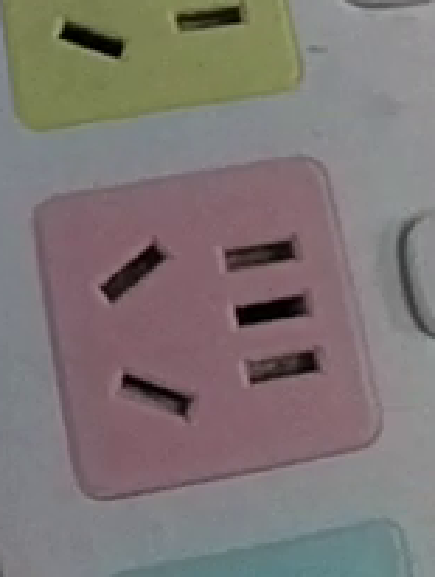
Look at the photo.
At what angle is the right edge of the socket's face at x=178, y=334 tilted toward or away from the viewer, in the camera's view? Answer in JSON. {"direction": "away", "degrees": 3}
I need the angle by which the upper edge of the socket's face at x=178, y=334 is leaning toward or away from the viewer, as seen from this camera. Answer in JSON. {"direction": "away", "degrees": 6}
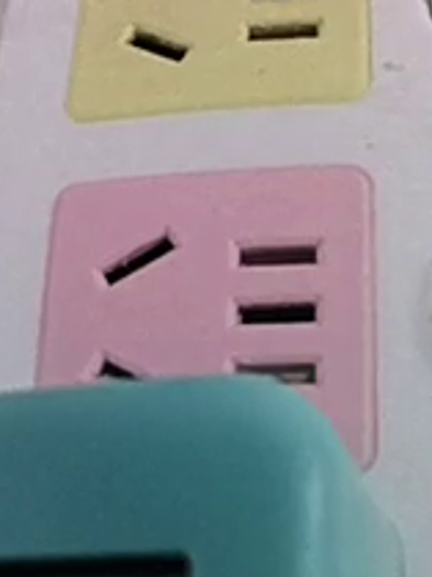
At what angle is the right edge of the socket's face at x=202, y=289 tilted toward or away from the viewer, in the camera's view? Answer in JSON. {"direction": "toward", "degrees": 17}
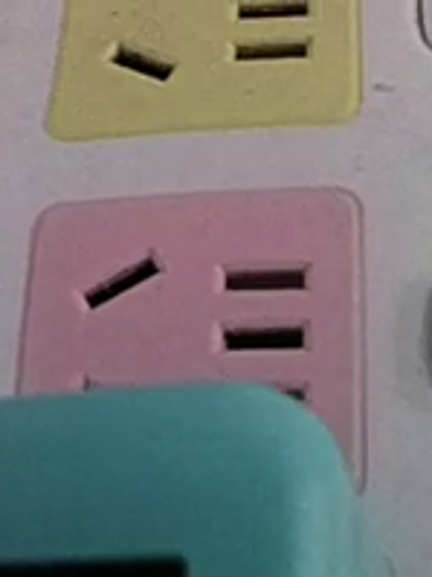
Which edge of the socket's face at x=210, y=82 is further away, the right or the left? Left
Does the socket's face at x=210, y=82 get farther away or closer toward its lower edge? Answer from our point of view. Closer
